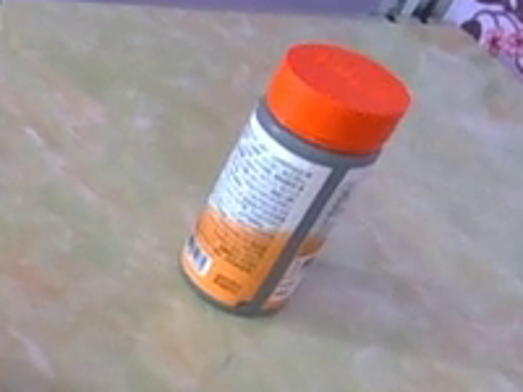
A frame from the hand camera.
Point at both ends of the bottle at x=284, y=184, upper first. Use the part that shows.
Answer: x=358, y=54 and x=216, y=304
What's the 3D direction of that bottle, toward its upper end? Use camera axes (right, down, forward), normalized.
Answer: (0.40, -0.78, -0.48)
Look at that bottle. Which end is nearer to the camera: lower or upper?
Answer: upper
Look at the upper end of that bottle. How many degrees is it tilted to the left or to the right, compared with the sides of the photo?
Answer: right by 30 deg
